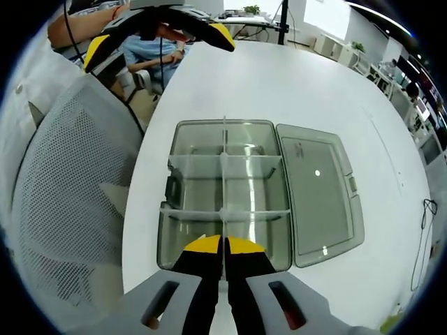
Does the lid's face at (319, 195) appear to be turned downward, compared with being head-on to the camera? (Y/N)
N
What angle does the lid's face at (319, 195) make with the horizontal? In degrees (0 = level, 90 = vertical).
3°.
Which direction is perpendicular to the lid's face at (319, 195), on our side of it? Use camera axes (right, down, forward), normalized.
[0.03, -0.45, -0.89]
